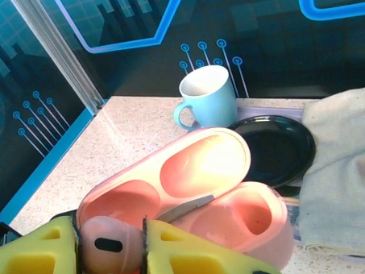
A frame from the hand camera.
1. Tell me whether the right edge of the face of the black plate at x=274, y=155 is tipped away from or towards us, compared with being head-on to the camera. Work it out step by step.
Normal (right, down, forward): [-0.36, -0.66, -0.66]
Result: towards us
